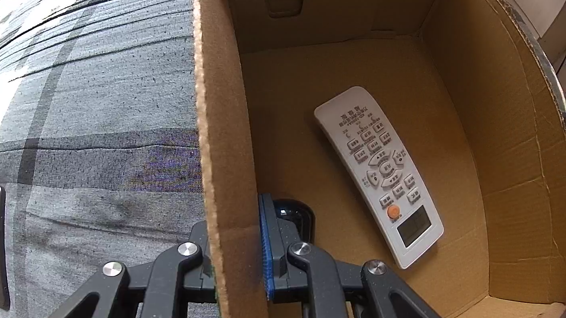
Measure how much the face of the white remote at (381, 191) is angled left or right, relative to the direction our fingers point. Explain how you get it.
Normal (right, down, forward): x=0.08, y=-0.16, z=-0.98
Fingers: x=-0.17, y=-0.34, z=0.92
Result: Left by 7°

